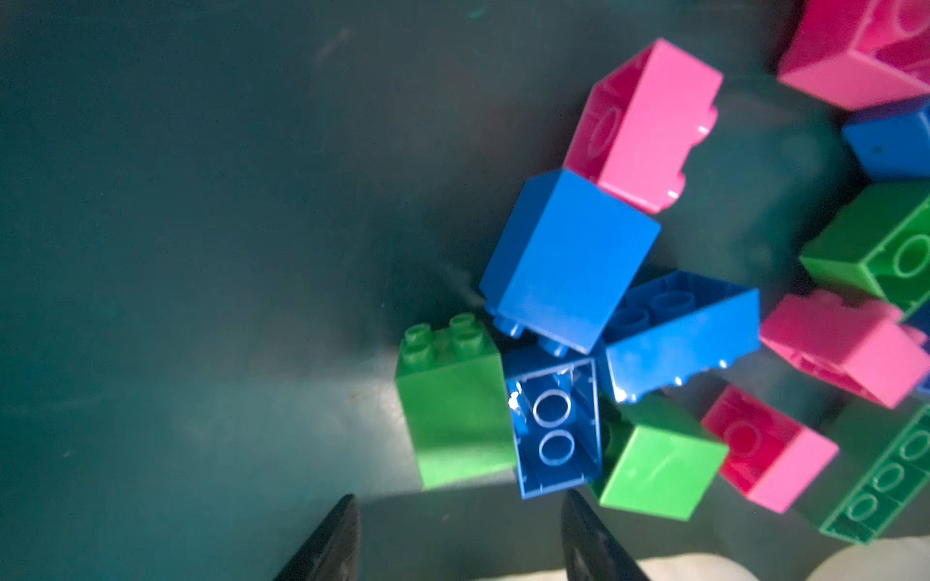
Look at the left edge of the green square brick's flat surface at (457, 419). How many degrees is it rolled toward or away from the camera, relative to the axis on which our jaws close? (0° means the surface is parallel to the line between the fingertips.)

3 degrees toward

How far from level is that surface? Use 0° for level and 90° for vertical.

4 degrees

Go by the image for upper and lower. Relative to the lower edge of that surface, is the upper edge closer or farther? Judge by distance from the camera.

closer

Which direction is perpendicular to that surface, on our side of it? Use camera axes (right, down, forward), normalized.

(0.08, 0.21, -0.97)

